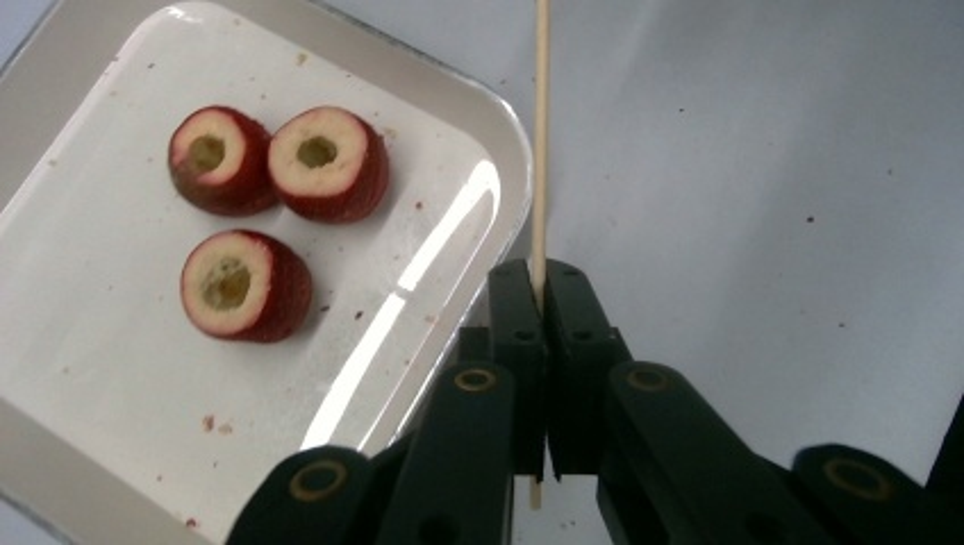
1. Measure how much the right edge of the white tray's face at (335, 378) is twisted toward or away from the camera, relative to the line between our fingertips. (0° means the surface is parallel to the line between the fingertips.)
3° toward the camera
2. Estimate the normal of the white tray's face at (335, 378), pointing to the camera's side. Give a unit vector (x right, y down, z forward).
[-0.06, -0.15, -0.99]
